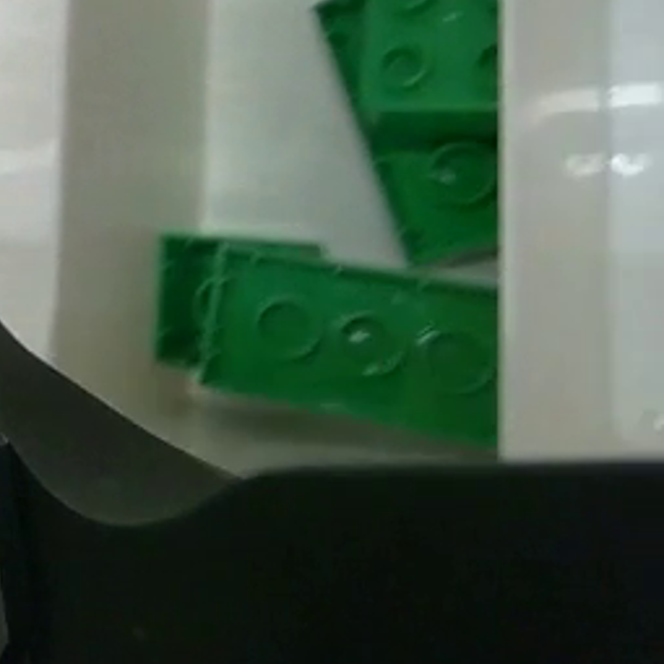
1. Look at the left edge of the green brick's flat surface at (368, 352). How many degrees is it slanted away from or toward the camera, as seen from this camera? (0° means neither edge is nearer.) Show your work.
Normal (right, down, forward): (-0.02, -0.18, -0.98)
Result: 0 degrees.
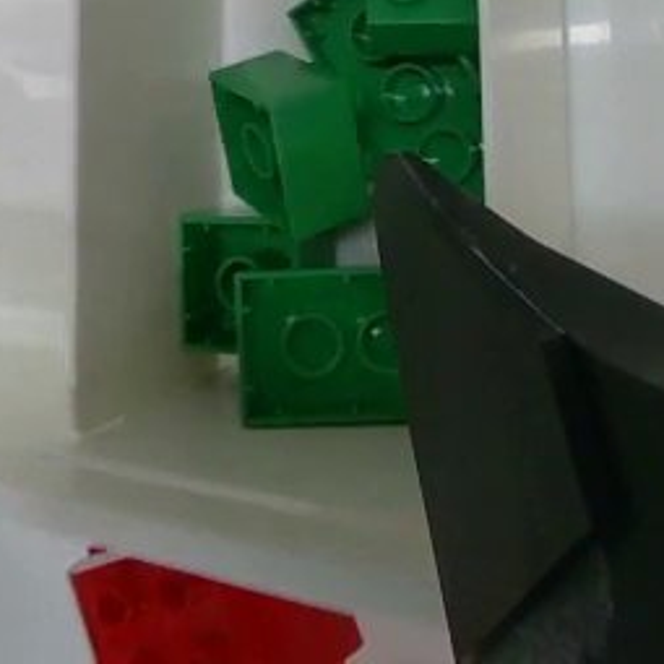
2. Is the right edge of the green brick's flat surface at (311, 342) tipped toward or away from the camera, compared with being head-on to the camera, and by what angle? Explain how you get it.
Normal (right, down, forward): (-0.06, 0.05, -1.00)
Result: 4 degrees toward the camera.
